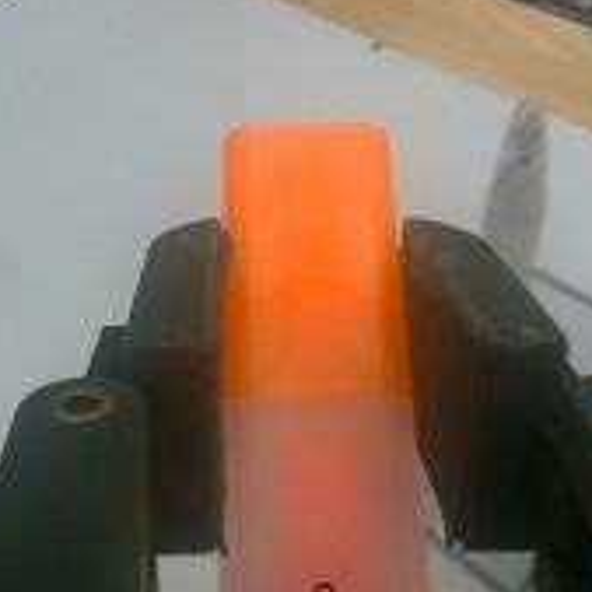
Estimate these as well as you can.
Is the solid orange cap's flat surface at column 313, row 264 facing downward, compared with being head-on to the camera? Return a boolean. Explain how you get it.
Normal (right, down, forward): x=0.04, y=-0.40, z=-0.91
Result: False
